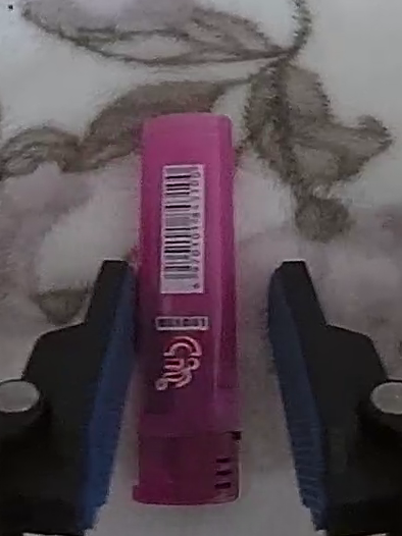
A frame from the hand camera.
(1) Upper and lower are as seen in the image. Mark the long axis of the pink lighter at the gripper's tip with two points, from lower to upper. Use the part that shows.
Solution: 191,504 and 181,114
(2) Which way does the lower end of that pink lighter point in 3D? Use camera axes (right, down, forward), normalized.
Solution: x=0.03, y=0.98, z=-0.18
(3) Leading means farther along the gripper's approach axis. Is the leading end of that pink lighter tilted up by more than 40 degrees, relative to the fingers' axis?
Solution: Yep.
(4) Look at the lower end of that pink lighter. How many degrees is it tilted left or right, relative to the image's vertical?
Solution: 1 degree right.
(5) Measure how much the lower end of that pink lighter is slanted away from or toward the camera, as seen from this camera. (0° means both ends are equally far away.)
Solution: 7 degrees toward the camera.
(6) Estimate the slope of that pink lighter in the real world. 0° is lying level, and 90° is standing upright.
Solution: 0 degrees.
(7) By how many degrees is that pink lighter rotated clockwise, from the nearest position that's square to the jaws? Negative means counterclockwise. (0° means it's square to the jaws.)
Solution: -2
